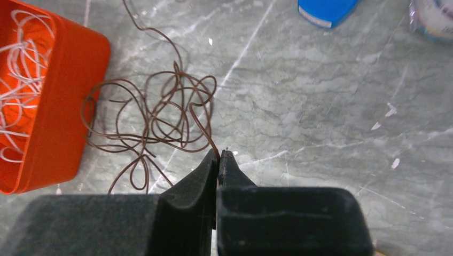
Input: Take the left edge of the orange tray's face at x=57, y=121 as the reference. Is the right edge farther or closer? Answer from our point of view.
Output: Farther.
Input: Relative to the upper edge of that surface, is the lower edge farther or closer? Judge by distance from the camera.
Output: Farther.
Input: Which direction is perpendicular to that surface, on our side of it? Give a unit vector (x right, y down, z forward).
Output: (0.88, 0.38, -0.30)
